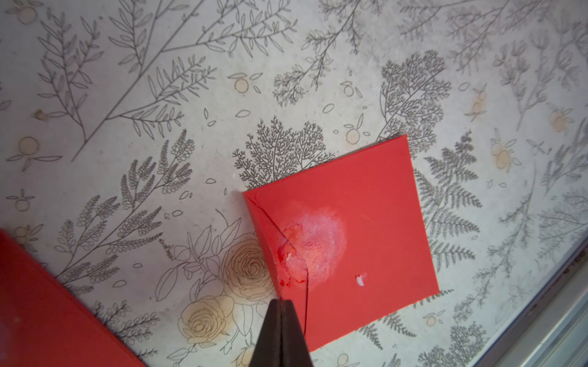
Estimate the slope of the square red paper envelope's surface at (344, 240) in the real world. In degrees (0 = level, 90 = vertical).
1°.
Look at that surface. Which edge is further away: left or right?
Right.
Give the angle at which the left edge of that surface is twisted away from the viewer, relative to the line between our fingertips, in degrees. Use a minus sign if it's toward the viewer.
-10
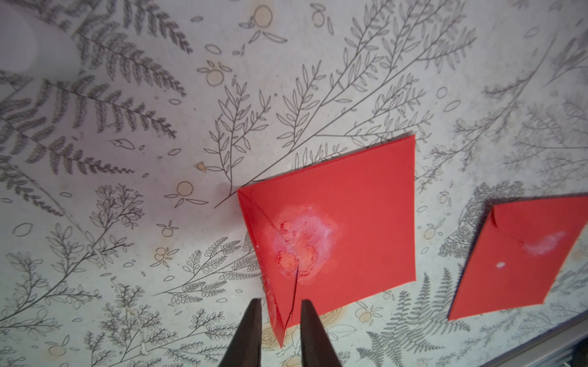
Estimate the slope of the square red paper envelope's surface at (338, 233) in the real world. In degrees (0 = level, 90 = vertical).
1°.
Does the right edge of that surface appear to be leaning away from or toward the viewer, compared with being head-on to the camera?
Away.
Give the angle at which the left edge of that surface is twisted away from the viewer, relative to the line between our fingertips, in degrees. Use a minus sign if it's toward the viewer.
-10
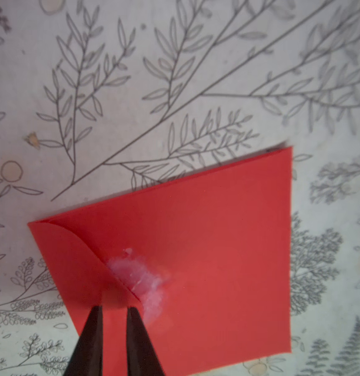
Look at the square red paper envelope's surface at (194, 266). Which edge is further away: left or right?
Right.
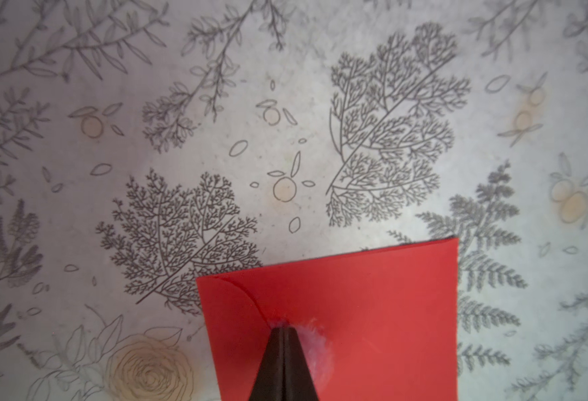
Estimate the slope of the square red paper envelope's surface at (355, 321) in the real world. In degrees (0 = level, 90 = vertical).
0°.
